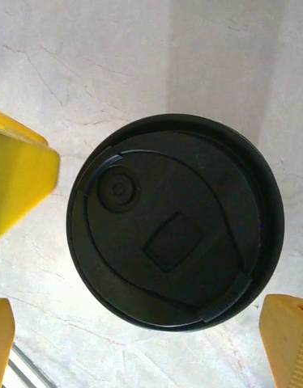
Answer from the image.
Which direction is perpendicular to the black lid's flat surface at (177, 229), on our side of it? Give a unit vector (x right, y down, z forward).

(-0.24, 0.01, -0.97)

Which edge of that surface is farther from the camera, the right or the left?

left

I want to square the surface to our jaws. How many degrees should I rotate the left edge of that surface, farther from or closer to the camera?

turn it closer to the camera by 17 degrees

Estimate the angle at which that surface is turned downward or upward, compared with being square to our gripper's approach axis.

up by 26 degrees

